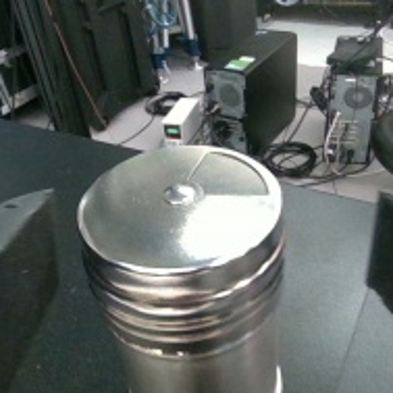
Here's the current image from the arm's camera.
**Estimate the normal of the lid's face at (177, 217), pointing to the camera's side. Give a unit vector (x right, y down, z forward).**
x=-0.08, y=-0.80, z=-0.59

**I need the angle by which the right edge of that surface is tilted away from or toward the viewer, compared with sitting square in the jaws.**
7 degrees toward

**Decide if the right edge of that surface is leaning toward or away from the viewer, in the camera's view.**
toward

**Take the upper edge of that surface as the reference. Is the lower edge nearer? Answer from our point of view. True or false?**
true

